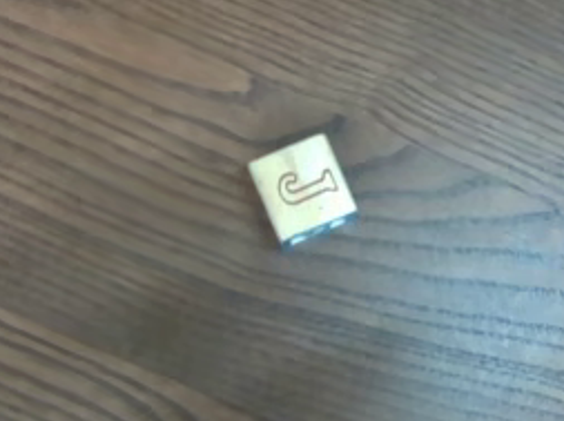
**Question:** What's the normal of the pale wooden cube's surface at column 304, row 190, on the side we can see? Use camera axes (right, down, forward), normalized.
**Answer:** [-0.10, -0.14, -0.98]

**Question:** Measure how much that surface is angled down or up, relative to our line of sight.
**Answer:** 10 degrees up

